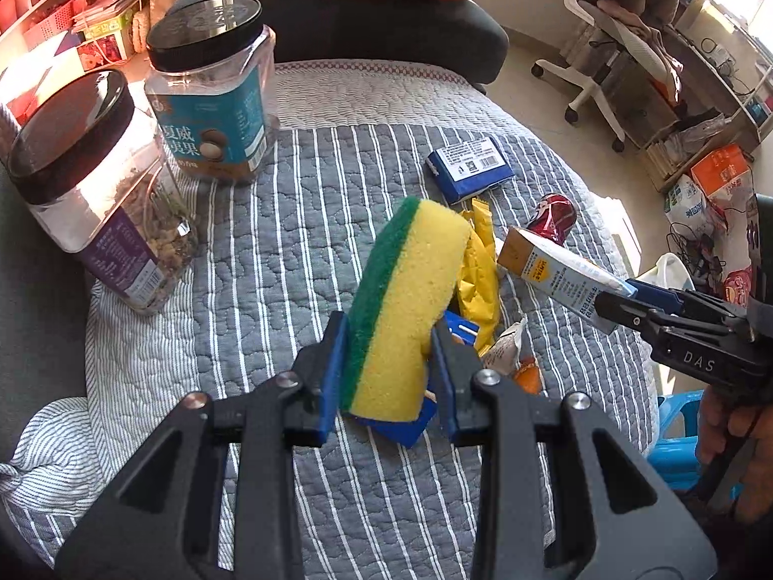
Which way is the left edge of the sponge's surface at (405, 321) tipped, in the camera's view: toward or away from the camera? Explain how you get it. Normal (right, down, forward): x=0.30, y=-0.01, z=-0.96
Result: Toward the camera
